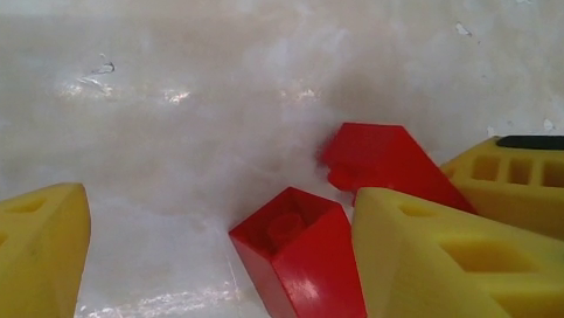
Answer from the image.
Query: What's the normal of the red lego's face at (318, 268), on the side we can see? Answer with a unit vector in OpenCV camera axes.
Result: (0.52, 0.13, -0.85)
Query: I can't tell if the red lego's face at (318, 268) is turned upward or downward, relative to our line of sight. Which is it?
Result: down
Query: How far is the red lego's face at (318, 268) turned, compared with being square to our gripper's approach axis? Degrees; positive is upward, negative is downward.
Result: 32
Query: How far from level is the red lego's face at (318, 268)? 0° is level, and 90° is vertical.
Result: 0 degrees
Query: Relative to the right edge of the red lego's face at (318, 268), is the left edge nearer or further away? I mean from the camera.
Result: nearer
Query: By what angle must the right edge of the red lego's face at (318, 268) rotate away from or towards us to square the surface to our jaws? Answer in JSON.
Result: {"turn": "towards", "degrees": 24}
